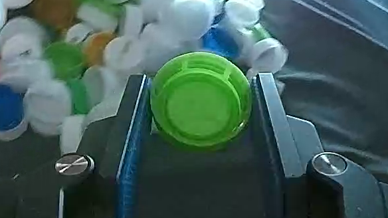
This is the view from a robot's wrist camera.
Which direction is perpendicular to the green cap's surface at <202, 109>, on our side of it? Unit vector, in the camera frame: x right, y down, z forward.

(-0.08, 0.01, -1.00)

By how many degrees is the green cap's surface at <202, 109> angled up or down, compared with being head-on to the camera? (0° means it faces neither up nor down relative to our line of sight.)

Down by 1 degree

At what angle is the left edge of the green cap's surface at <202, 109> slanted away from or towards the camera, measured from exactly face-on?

Away by 3 degrees

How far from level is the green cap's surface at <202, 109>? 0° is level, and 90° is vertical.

37 degrees

